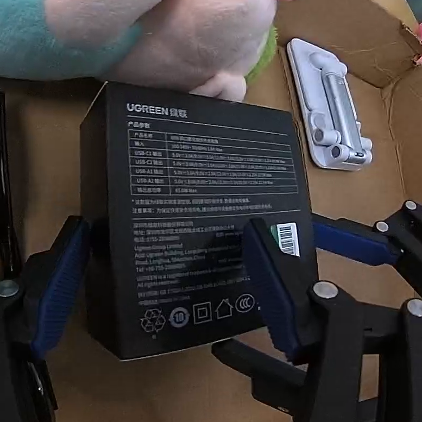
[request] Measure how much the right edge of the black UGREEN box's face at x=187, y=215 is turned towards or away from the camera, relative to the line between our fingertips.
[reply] Away by 24°
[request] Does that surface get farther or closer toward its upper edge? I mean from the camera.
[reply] Farther
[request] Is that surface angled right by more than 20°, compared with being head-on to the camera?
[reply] Yes
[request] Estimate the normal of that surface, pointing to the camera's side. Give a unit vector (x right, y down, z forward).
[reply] x=0.54, y=-0.16, z=-0.83
